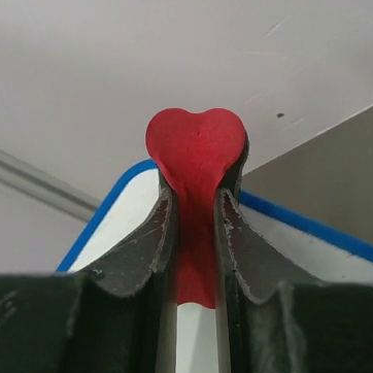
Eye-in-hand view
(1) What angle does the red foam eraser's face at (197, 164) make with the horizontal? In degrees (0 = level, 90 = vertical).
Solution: 65 degrees
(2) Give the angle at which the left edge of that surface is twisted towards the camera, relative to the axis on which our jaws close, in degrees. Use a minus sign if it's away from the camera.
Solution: 2
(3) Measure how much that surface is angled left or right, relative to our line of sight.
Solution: right by 1 degree
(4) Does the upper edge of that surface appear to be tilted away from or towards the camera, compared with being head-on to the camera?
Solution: away
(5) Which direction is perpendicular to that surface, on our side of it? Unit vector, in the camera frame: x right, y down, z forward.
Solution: (-0.01, -0.15, -0.99)
